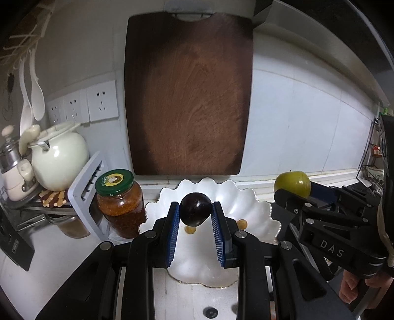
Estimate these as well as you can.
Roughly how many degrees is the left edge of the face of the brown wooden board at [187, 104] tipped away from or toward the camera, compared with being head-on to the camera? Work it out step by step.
Normal (right, down, forward): x=0.07, y=0.45, z=-0.89
Result: toward the camera by 1°
